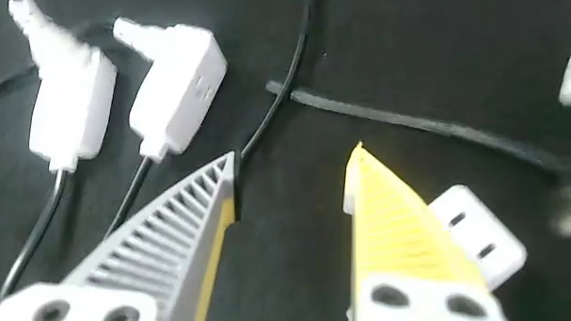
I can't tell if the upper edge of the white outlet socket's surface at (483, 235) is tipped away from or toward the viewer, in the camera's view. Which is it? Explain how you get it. Normal (right, down, forward): [-0.15, -0.38, -0.91]
Result: away from the viewer
